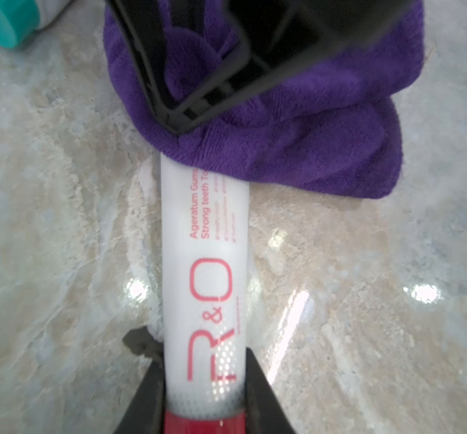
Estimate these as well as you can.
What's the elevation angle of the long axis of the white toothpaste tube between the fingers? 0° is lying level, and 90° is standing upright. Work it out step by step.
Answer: Ends: lower (209, 433); upper (203, 153)
Axis, upper to lower (right, down, forward): x=0.05, y=0.96, z=-0.26
Up: x=0.23, y=-0.28, z=-0.93
Result: 1°
